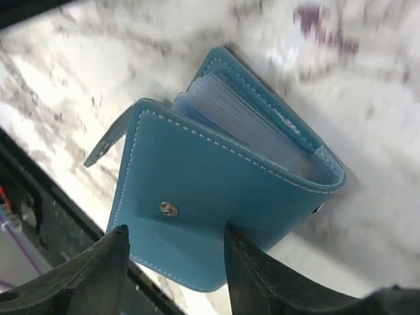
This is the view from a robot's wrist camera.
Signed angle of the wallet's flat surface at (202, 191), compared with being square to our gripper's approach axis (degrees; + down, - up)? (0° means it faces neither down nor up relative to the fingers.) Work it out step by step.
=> Normal (right, down, forward): x=-0.22, y=0.60, z=-0.77
Fingers: x=-0.05, y=-0.70, z=0.72
Result: -5
